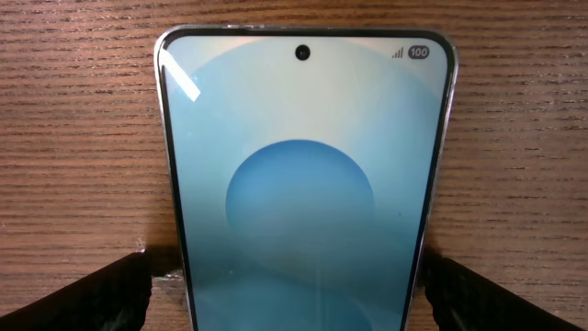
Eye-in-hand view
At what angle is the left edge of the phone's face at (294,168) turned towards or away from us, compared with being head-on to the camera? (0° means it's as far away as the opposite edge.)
Away by 2°.
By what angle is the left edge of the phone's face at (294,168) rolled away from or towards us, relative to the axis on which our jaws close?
Away by 2°.
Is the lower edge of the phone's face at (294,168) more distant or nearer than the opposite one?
More distant.
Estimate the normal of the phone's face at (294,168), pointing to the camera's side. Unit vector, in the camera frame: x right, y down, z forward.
x=-0.03, y=0.32, z=-0.95
